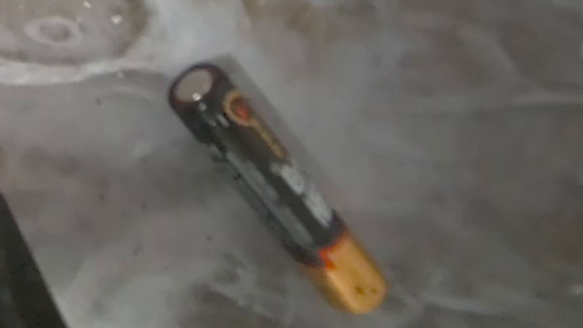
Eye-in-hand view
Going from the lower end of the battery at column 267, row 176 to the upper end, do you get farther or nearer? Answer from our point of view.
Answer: nearer
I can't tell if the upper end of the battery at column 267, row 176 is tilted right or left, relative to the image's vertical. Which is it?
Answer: left
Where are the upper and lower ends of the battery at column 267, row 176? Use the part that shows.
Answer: column 185, row 70 and column 372, row 309
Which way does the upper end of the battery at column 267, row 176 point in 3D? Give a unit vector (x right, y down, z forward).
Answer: (-0.45, -0.63, -0.63)
